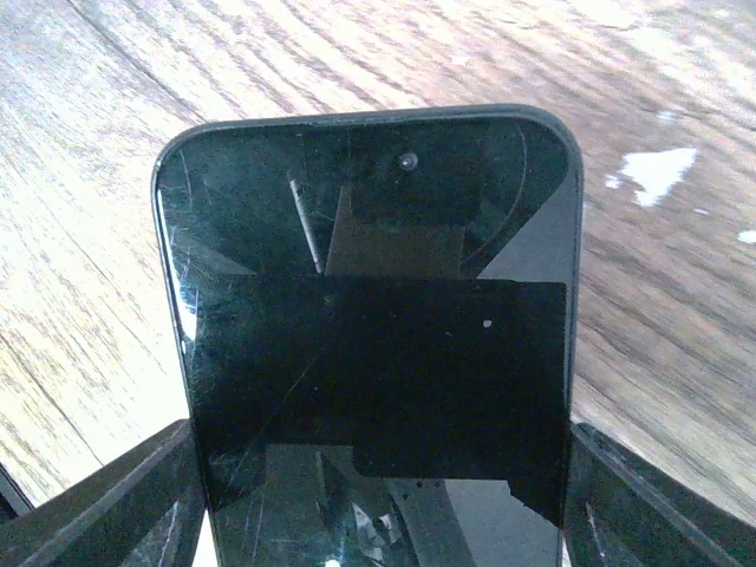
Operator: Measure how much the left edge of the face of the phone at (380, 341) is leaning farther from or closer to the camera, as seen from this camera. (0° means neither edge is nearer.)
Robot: farther by 3°
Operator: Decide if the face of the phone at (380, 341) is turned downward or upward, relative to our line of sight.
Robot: down
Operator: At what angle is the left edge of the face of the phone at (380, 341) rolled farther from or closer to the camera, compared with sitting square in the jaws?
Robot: farther by 3°
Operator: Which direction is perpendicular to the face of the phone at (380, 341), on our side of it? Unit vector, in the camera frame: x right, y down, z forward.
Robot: [-0.06, 0.15, -0.99]
